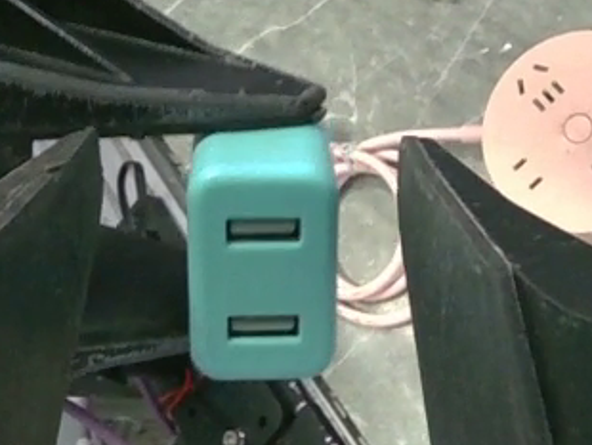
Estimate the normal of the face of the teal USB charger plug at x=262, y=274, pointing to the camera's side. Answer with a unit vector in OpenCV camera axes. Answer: x=-0.03, y=0.39, z=-0.92
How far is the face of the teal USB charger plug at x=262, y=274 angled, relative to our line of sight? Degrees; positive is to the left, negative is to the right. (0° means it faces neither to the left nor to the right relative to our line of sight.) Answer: 4
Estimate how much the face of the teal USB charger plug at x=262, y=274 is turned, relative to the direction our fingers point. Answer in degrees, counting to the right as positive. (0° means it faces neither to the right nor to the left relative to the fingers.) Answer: -2
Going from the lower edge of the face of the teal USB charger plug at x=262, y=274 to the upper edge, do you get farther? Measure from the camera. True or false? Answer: false
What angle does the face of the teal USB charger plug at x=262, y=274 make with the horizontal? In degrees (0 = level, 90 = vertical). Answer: 48°
